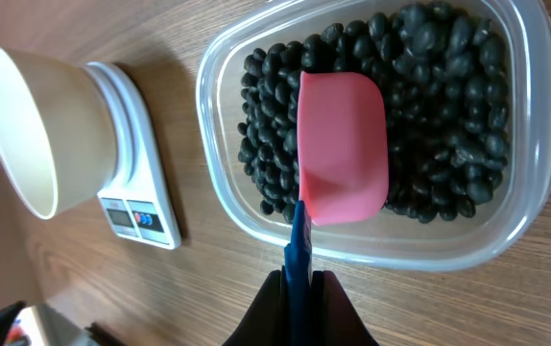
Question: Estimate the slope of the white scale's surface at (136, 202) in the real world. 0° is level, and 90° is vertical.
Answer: 6 degrees.

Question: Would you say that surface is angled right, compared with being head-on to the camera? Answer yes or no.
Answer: No.

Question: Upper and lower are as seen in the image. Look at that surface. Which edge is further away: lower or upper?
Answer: Lower.

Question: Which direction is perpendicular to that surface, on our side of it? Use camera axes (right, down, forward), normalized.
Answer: [-0.61, 0.35, -0.71]

